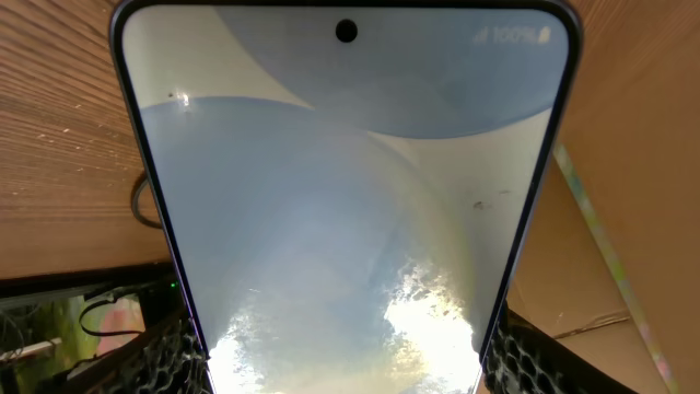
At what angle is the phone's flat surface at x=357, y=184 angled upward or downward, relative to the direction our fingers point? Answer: down by 1 deg
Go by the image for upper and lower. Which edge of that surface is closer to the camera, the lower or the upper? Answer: upper
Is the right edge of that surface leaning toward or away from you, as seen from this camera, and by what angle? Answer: 0 deg
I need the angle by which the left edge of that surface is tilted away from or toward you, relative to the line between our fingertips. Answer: 0 deg
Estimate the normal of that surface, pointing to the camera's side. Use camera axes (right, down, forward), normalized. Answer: x=-0.01, y=0.45, z=-0.89
